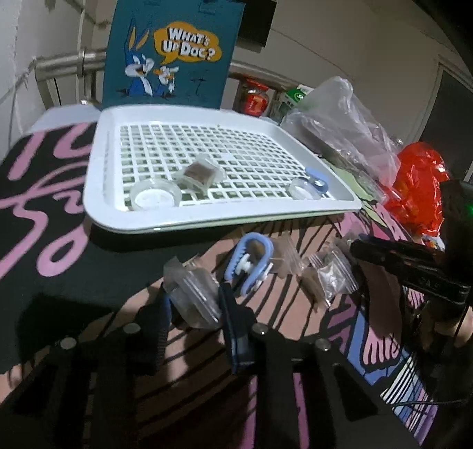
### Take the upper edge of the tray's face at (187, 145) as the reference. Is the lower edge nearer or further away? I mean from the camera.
nearer

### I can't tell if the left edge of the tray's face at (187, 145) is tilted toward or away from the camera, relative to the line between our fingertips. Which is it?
toward

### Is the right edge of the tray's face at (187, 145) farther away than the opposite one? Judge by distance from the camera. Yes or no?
yes

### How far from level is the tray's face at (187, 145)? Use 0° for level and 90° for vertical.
0 degrees

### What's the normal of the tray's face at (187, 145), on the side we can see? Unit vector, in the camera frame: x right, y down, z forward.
[0.32, -0.69, -0.65]

